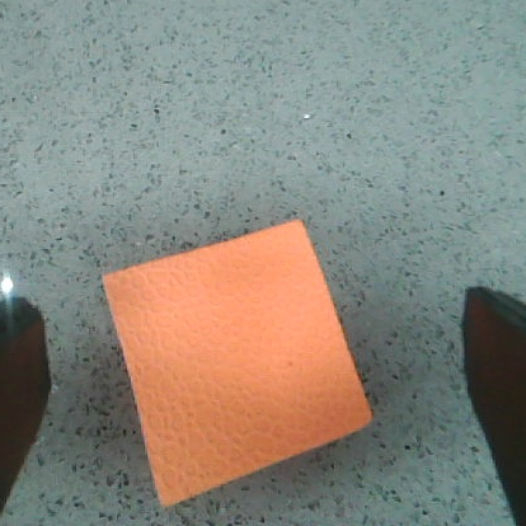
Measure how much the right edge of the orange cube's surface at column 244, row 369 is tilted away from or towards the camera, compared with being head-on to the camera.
7 deg away
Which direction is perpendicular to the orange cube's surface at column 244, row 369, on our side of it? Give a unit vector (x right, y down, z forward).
x=0.15, y=-0.29, z=-0.94
